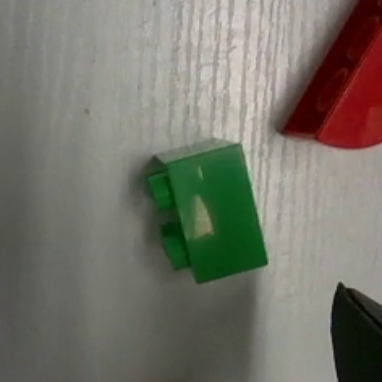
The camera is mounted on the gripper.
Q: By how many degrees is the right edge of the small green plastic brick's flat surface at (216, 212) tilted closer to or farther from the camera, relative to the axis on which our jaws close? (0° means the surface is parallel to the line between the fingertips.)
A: 8 degrees farther.
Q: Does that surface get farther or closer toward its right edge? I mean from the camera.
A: Farther.
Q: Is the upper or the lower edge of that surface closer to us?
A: Upper.
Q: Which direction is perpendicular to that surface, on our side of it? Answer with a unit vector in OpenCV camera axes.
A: x=0.13, y=0.11, z=-0.98
